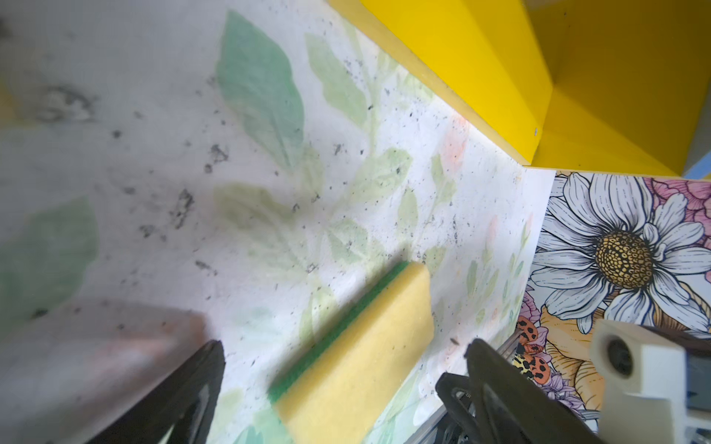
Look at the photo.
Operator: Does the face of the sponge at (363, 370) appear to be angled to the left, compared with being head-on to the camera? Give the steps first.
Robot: Normal (right, down, forward): [0.68, 0.21, -0.70]
Result: nope
